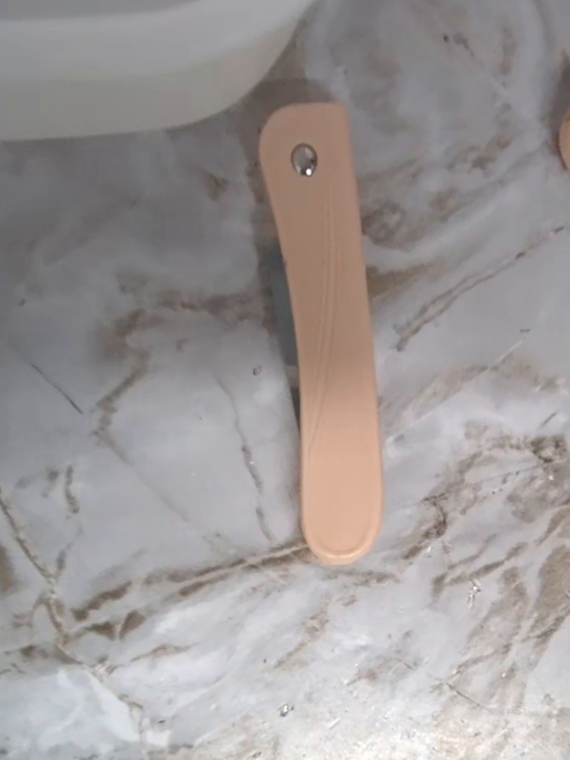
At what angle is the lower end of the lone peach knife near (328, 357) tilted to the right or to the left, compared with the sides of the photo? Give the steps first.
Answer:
Ends: lower (345, 564); upper (307, 102)
Result: 5° to the right
